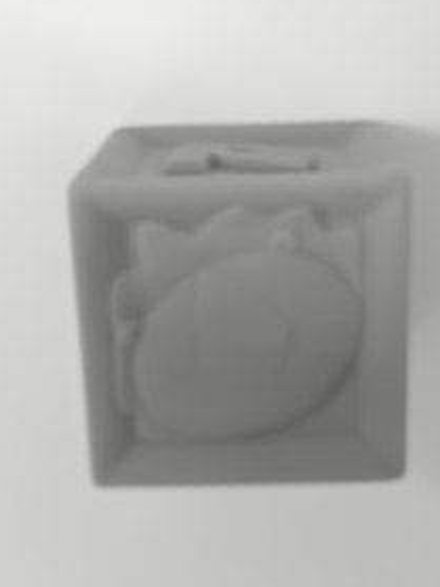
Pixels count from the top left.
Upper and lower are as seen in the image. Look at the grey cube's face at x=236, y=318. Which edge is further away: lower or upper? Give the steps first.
Normal (right, down, forward): (-0.04, 0.26, -0.96)
Result: Lower

